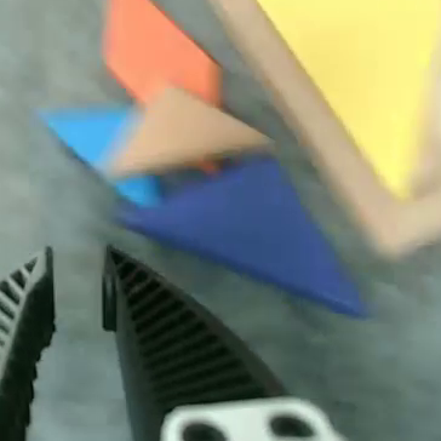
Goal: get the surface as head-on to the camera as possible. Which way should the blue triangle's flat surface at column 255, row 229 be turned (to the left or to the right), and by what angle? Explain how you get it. Normal (right, down, forward): x=0.08, y=-0.23, z=-0.97
Result: Turn it to the left by 8°
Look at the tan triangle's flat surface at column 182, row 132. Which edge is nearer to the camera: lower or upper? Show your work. Normal (right, down, forward): x=0.07, y=-0.17, z=-0.98
Result: The lower edge
